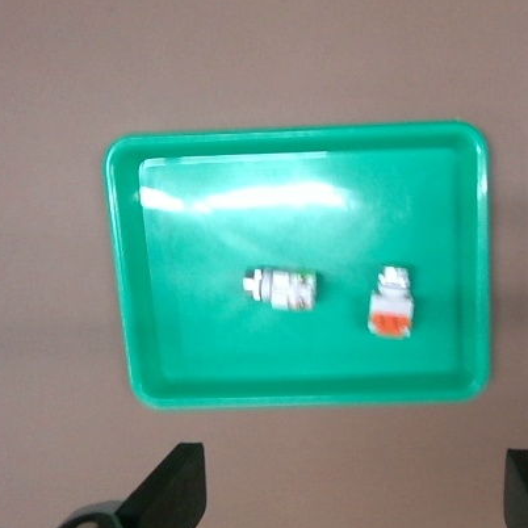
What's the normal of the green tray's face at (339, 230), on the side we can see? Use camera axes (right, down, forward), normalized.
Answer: (-0.24, 0.13, -0.96)
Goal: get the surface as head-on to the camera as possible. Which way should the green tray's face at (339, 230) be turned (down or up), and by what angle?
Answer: turn it up by 4°
